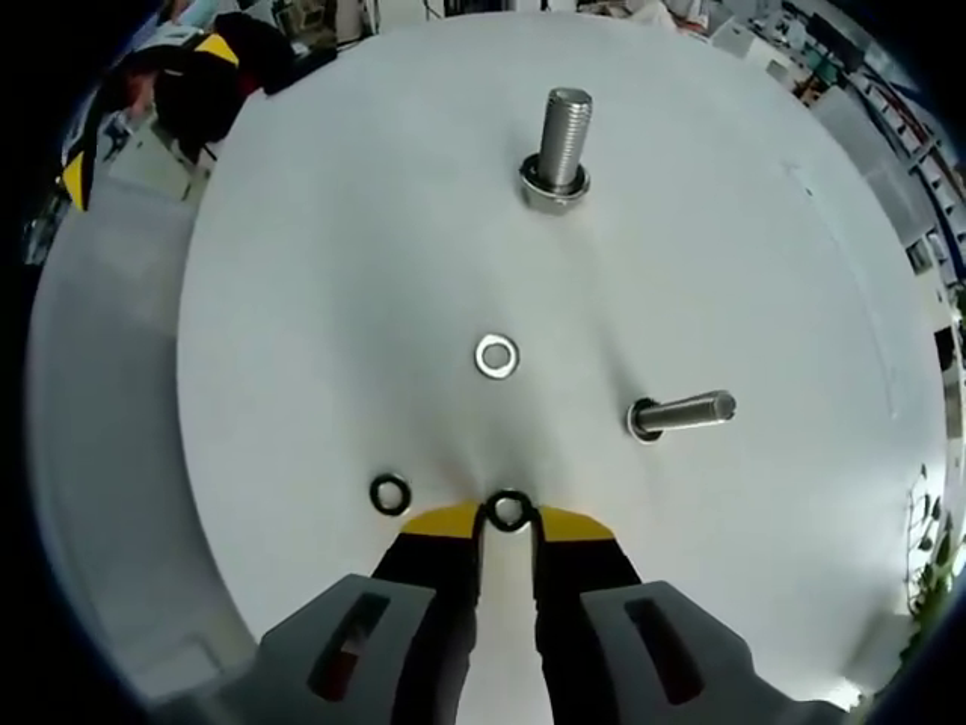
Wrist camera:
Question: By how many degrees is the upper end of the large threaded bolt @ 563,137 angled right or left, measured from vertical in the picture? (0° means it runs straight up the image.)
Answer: 11 degrees right

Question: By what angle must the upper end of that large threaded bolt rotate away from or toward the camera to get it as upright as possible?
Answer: turn it 3 degrees toward the camera

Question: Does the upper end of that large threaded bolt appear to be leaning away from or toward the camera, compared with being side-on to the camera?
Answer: toward

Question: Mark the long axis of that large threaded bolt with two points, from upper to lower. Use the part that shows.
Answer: 572,88 and 553,187

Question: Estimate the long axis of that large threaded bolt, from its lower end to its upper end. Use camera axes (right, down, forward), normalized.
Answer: (-0.03, -0.29, -0.96)

